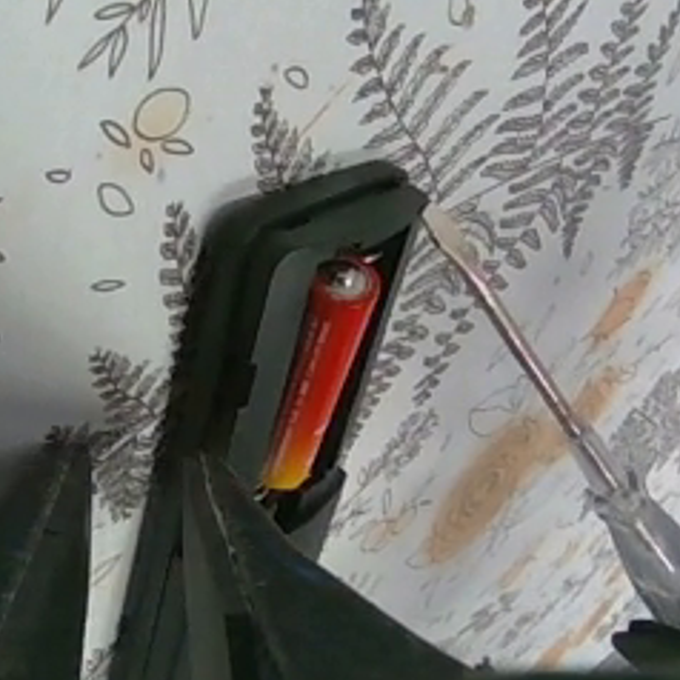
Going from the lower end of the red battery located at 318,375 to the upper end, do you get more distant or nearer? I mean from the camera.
Nearer
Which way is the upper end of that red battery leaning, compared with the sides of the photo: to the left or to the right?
Right
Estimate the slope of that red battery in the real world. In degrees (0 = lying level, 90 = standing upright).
1 degree
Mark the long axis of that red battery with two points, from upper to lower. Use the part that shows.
356,256 and 281,493
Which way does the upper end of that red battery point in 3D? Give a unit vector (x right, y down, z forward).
x=0.25, y=-0.79, z=-0.56
